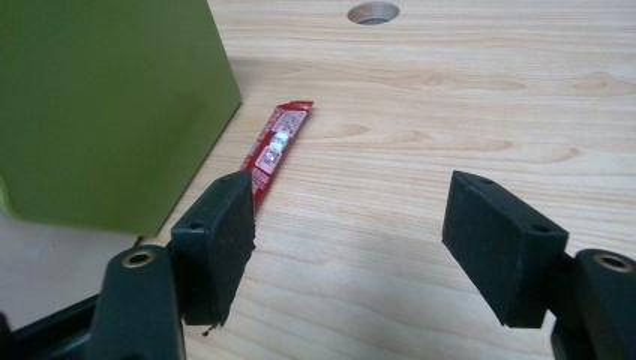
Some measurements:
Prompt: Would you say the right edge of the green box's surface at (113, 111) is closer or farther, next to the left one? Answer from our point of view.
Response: farther

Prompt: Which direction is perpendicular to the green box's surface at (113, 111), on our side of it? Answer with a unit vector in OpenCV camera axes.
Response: (0.96, 0.14, -0.25)

